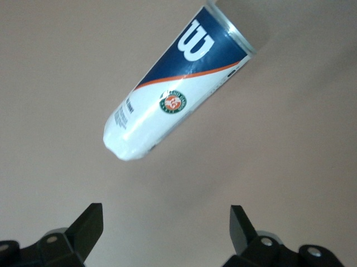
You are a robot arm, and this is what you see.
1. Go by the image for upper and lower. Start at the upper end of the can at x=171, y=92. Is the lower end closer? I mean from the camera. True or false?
false
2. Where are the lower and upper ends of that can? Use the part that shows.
x=112, y=152 and x=236, y=27
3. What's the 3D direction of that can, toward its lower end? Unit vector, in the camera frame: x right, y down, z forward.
[-0.68, 0.58, 0.45]
